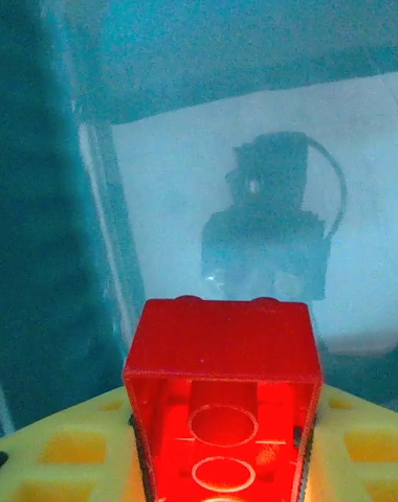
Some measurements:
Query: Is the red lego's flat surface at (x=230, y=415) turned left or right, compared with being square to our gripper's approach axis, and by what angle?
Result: 7° left
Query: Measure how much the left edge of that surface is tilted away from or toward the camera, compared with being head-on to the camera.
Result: 8° away from the camera
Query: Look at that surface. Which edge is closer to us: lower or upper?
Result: The upper edge
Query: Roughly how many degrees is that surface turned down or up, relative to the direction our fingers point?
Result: 3° up
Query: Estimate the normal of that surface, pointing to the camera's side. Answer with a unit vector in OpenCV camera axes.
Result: [-0.17, 0.38, -0.91]
